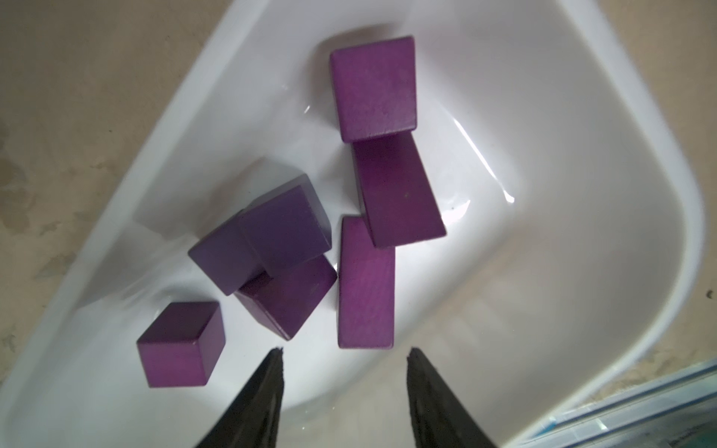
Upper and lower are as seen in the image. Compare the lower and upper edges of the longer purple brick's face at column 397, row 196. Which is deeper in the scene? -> Upper.
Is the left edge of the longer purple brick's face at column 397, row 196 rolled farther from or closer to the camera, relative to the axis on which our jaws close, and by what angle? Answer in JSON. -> {"direction": "farther", "degrees": 2}
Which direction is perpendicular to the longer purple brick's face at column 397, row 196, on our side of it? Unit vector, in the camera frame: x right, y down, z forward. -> (0.01, -0.32, -0.95)
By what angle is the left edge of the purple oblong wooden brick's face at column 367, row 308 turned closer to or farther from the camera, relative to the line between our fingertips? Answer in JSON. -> {"direction": "closer", "degrees": 4}
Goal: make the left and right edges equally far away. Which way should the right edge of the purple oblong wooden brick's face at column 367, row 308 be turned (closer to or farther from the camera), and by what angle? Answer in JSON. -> {"turn": "closer", "degrees": 9}
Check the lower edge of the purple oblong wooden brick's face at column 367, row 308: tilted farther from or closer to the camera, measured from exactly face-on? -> Farther.
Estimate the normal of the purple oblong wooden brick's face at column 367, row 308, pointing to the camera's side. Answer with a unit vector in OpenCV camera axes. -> (0.12, 0.11, -0.99)
